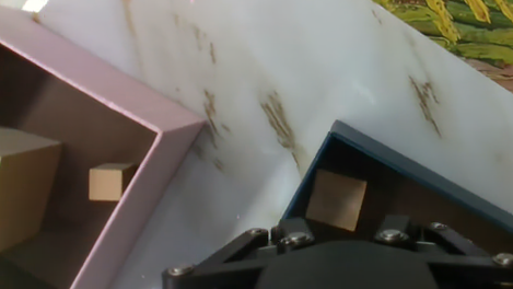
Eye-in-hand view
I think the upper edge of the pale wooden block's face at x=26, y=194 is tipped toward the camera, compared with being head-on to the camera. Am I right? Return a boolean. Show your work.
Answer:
Normal (right, down, forward): [0.96, 0.27, -0.11]
Result: True
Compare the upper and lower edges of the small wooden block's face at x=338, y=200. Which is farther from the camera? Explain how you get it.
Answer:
Normal (right, down, forward): [-0.21, 0.08, -0.97]
Result: The lower edge
